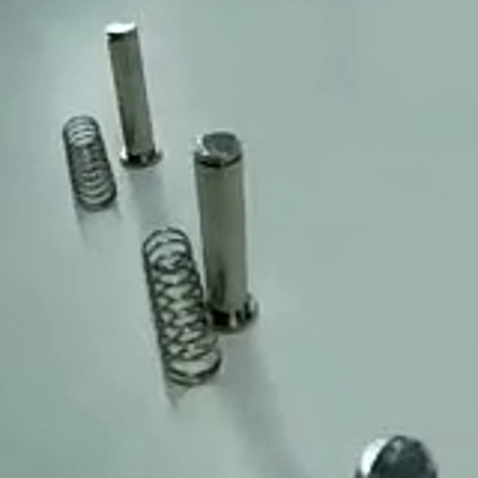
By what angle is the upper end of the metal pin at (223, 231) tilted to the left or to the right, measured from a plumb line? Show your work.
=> Ends: upper (218, 132); lower (229, 330)
Axis, lower to upper (right, down, forward): x=-0.02, y=-0.76, z=-0.65
Up: x=-0.04, y=-0.77, z=-0.63
Result: 1° right.
